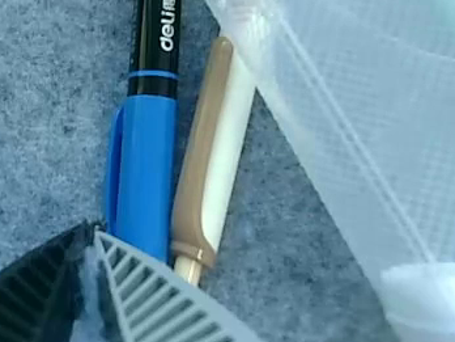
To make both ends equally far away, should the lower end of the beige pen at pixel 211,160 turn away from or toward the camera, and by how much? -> Turn it away from the camera by 5°.
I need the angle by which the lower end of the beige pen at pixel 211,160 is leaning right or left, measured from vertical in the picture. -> Left by 11°.
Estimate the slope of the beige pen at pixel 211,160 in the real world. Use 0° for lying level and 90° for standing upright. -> 0°.
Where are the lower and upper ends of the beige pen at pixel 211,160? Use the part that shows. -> 188,282 and 235,37
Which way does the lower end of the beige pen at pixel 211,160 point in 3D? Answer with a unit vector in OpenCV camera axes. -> [-0.18, 0.98, -0.07]
